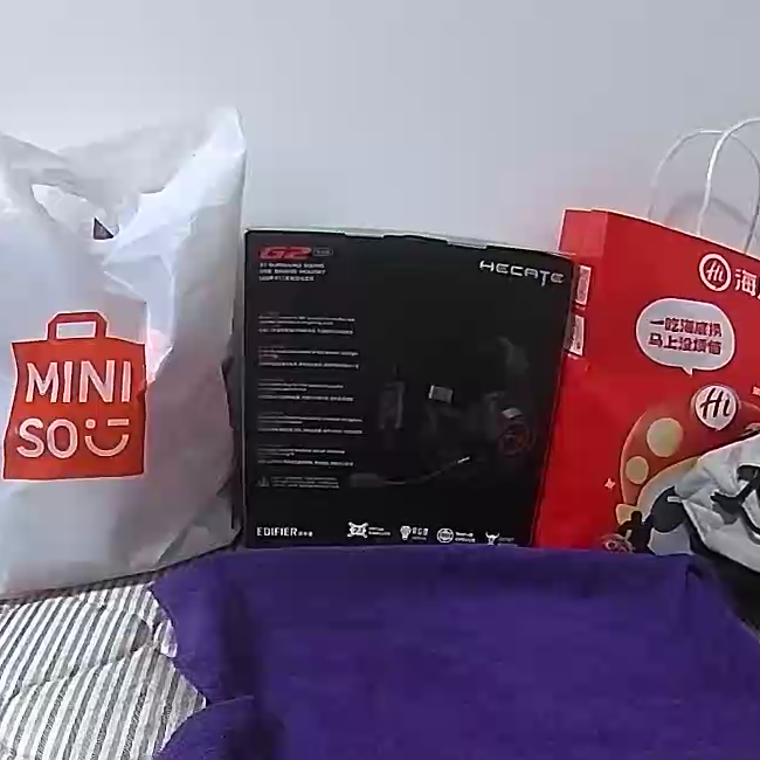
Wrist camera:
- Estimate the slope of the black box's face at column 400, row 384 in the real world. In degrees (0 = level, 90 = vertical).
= 89°
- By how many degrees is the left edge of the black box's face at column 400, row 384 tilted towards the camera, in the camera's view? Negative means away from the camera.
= 6
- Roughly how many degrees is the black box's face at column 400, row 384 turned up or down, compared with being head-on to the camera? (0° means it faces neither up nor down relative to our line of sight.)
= 12° down
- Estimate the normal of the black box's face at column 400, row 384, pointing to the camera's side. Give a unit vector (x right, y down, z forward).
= [0.07, 0.20, -0.98]
